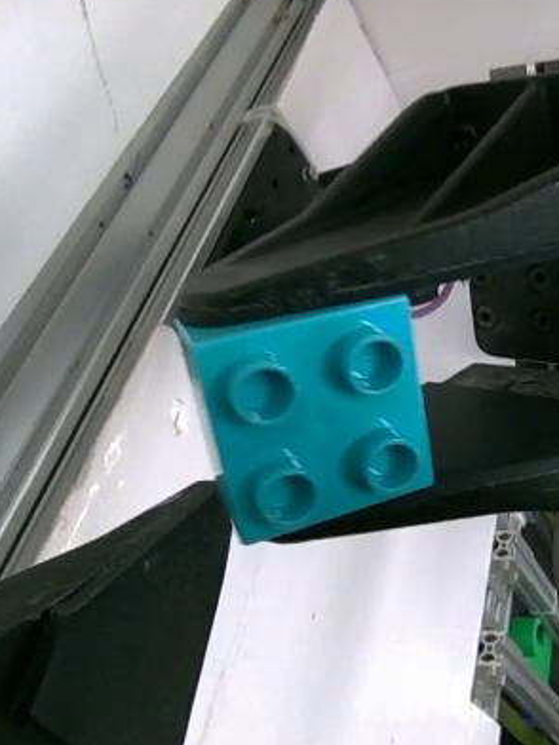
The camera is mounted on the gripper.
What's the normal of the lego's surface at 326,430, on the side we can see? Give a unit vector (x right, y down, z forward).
(0.16, 0.28, -0.95)
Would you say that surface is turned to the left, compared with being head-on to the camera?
no
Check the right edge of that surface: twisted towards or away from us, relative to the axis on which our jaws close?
away
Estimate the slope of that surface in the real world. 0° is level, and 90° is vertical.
50 degrees
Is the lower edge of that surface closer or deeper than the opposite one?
deeper
